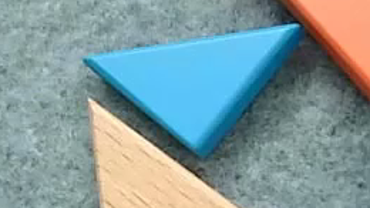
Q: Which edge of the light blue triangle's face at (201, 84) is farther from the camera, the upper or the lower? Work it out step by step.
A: Normal (right, down, forward): x=-0.24, y=-0.27, z=-0.93
Result: Upper
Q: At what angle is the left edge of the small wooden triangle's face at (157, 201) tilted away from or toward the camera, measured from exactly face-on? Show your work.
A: Normal (right, down, forward): x=-0.22, y=-0.27, z=-0.94
Result: 15 degrees away
